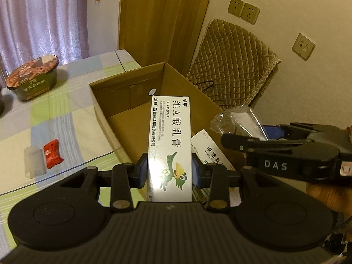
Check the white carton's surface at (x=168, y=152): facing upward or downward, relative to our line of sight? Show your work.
Normal (right, down, forward): (0.08, -0.38, -0.92)
Result: up

